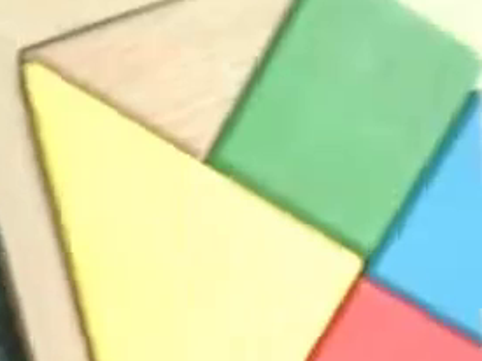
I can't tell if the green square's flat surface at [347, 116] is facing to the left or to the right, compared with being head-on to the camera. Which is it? right
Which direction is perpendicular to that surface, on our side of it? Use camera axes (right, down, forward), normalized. x=0.41, y=-0.02, z=-0.91
